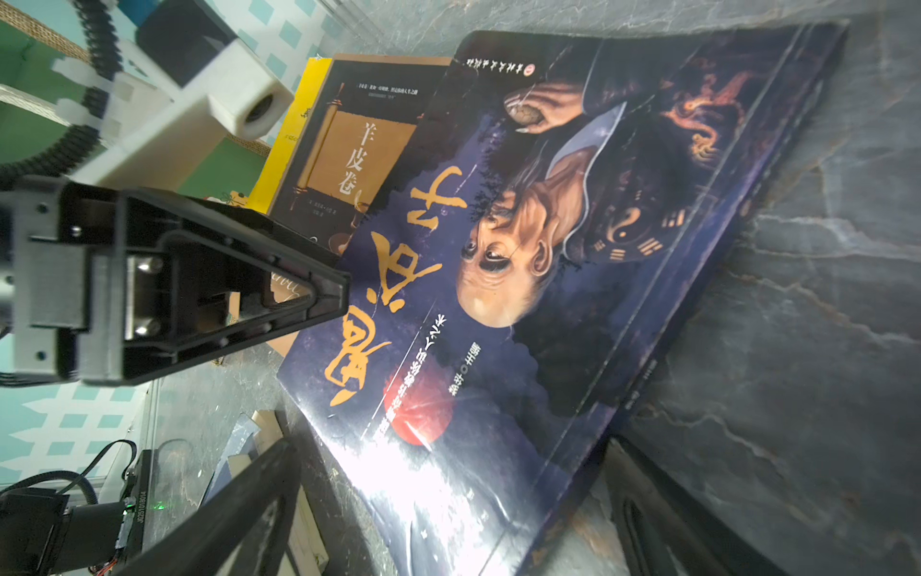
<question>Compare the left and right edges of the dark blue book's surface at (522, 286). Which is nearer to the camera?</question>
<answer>the right edge</answer>
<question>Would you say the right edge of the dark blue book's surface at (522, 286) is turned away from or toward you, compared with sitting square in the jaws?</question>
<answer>toward me</answer>
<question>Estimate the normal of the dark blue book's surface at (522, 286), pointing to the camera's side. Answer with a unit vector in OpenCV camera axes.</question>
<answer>(-0.52, -0.28, -0.81)</answer>
